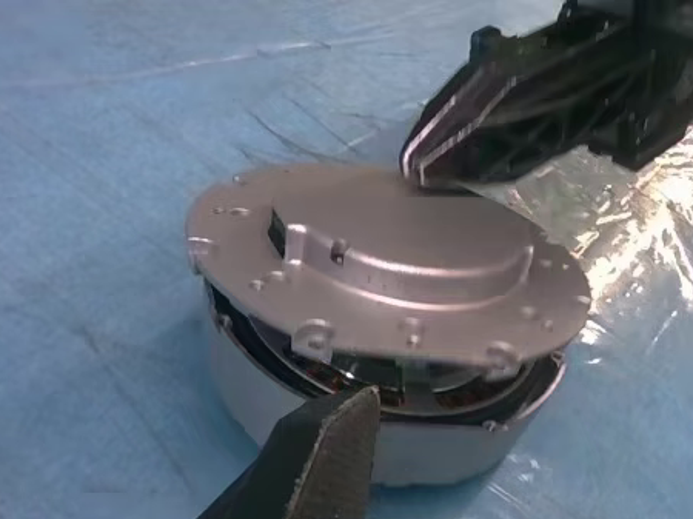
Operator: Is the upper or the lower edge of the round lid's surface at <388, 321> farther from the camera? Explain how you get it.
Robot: Normal (right, down, forward): (0.12, -0.83, -0.55)
Result: Upper.
